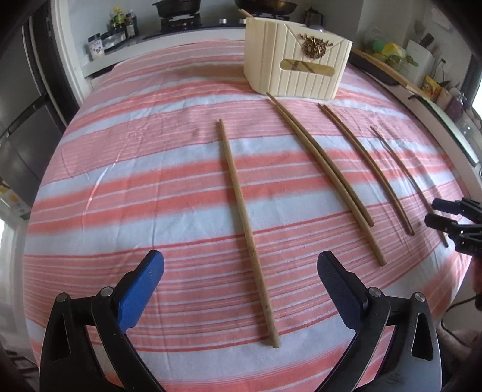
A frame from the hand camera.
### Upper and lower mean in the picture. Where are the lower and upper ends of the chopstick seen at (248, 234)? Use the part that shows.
(276, 348) and (220, 119)

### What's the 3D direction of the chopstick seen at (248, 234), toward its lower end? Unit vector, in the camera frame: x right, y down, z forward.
x=0.21, y=0.84, z=-0.50

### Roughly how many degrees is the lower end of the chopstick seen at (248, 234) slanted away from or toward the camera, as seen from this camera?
toward by 28 degrees

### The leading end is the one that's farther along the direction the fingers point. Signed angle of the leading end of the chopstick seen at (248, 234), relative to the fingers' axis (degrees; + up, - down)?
45

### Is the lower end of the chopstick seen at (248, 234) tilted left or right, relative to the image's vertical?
right

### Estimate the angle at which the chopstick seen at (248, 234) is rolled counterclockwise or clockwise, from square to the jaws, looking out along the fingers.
counterclockwise by 17 degrees

